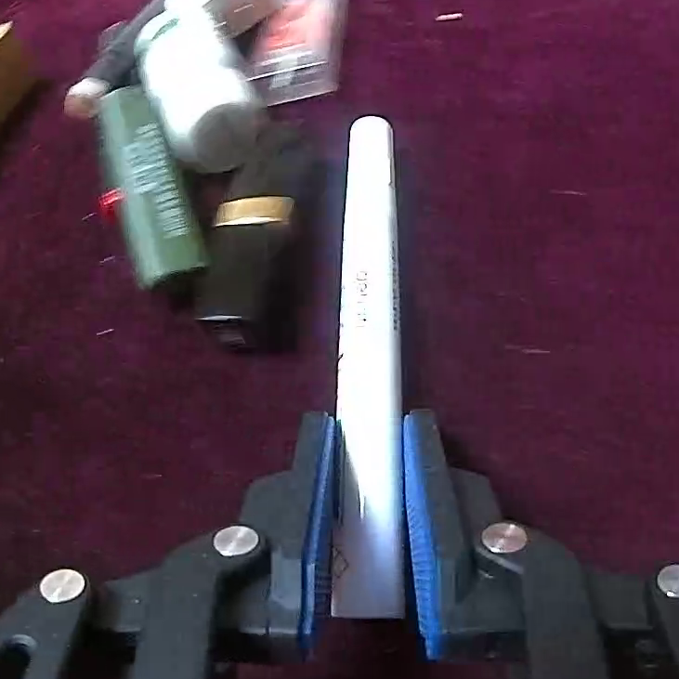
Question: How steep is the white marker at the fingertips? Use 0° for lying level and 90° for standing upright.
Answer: 0°

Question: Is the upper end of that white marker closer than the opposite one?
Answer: no

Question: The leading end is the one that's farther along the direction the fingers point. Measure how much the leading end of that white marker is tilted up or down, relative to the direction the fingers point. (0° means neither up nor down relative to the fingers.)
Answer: 40° up

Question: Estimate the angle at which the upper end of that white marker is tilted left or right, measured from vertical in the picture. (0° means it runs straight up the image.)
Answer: 0°

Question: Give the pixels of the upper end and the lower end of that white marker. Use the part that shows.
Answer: (369, 116) and (371, 620)

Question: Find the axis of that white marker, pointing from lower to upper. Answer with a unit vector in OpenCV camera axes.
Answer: (0.02, -0.88, 0.48)

